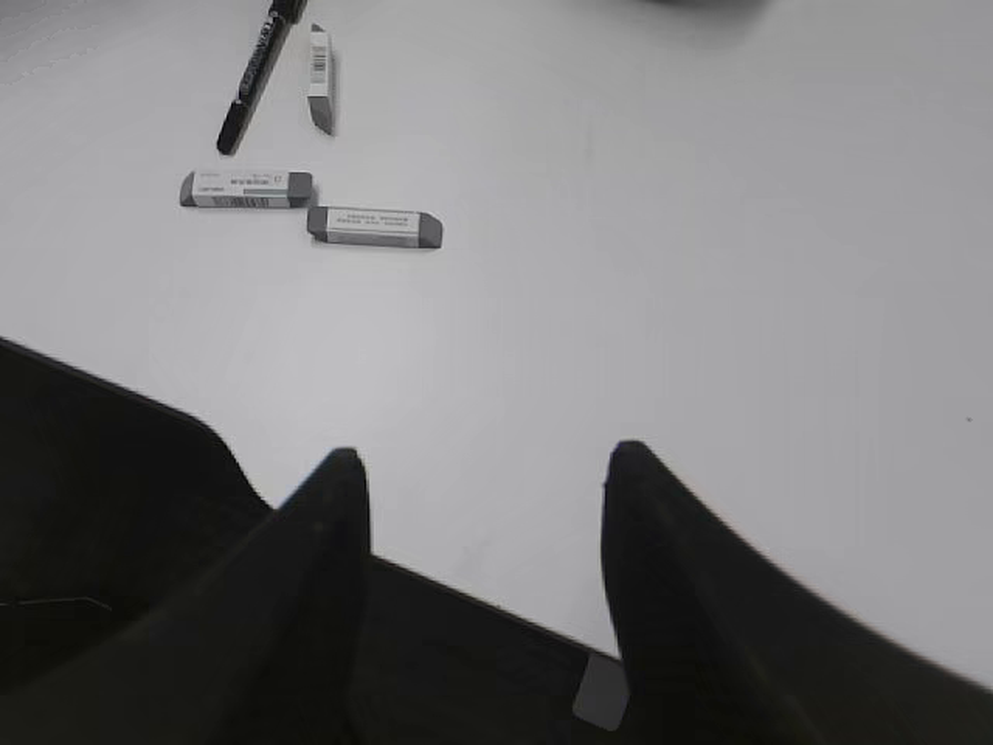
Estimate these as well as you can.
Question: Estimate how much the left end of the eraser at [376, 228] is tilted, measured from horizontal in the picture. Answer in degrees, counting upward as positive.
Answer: 4

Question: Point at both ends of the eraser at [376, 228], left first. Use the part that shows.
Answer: [307, 223] and [442, 233]

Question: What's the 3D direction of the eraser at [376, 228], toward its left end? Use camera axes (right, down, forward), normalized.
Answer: [-1.00, -0.05, -0.07]

